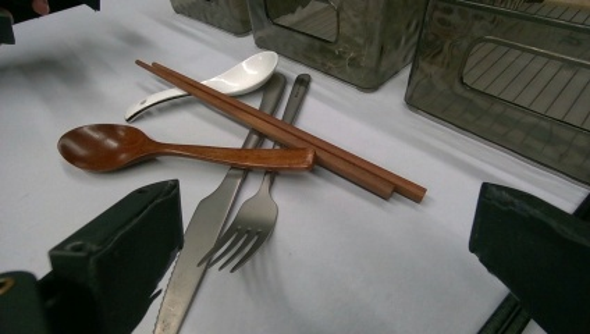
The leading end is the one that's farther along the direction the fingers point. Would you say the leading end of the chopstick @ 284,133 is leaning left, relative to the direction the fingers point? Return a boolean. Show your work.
Ends: left 137,59; right 420,202
Axis, right to left (right, down, forward): (-0.78, -0.43, 0.45)
Fingers: (-0.01, -0.31, 0.95)
Result: True
